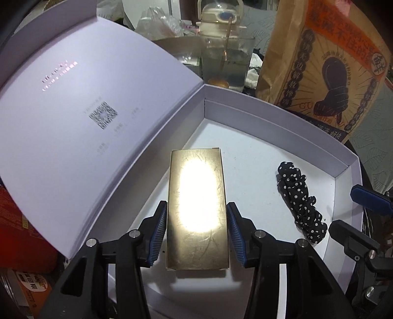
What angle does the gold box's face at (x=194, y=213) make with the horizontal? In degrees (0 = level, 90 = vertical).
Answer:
1°
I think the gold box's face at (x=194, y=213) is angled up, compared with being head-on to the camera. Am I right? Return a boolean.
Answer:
true
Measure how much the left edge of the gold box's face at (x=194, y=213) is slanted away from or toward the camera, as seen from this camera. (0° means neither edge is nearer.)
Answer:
away by 4°
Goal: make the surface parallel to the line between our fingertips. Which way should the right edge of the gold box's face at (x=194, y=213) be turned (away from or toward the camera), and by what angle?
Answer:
turn it away from the camera by 5°
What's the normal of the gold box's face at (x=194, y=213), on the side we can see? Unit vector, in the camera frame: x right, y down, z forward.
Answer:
x=-0.06, y=-0.52, z=-0.85
